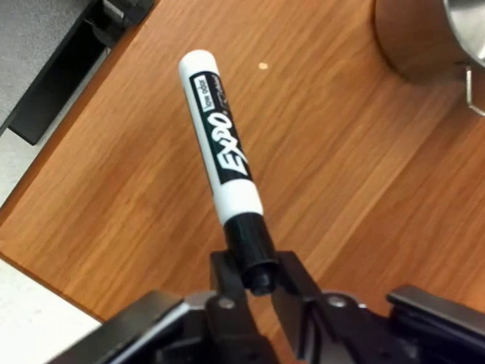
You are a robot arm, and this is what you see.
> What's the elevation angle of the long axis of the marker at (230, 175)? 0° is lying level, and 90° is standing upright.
38°
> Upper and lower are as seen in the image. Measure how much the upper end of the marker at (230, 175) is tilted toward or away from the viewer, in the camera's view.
33° away
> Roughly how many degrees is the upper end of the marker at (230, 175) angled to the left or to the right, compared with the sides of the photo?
17° left
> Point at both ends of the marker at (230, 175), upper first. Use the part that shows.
(193, 51) and (266, 293)
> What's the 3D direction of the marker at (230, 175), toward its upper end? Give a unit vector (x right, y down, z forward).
x=-0.26, y=-0.83, z=0.50
